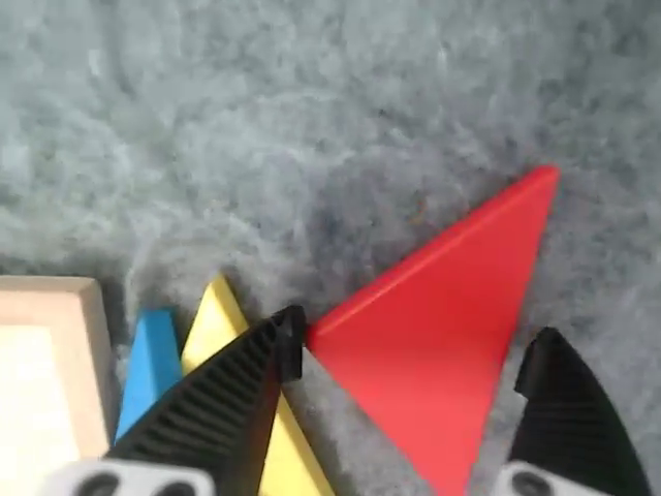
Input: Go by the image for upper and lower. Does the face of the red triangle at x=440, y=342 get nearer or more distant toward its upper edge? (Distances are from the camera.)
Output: Nearer.
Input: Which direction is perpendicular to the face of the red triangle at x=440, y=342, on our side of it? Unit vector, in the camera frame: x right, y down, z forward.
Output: x=0.01, y=0.37, z=-0.93
